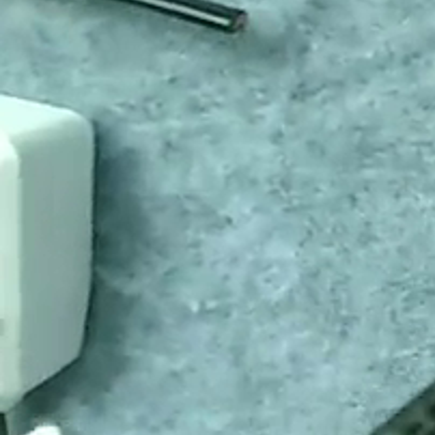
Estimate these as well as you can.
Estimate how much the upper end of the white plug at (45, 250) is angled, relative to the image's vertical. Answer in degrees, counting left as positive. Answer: -1
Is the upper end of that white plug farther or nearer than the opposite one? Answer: nearer
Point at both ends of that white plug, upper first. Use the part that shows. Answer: (48, 98) and (43, 406)
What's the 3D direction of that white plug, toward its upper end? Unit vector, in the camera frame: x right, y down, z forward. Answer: [0.04, -0.93, -0.38]
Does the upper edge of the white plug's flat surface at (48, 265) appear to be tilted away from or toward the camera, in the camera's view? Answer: toward
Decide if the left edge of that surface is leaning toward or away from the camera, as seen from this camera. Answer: toward
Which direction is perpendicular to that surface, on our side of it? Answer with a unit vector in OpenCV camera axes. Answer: [0.88, 0.22, -0.43]
